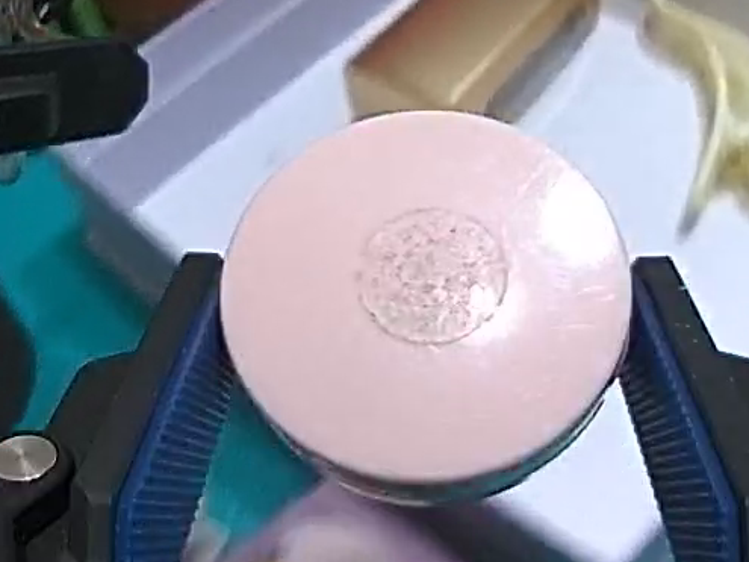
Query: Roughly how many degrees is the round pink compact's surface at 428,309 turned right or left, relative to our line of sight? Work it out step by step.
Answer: Normal (right, down, forward): x=-0.09, y=-0.35, z=-0.93
Result: 2° left.
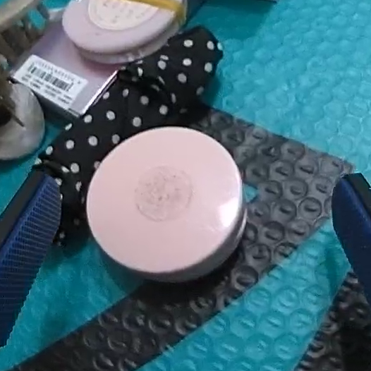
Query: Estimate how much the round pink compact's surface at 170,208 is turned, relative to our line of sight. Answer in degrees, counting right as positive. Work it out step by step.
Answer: Normal (right, down, forward): x=-0.20, y=-0.37, z=-0.91
Result: -14
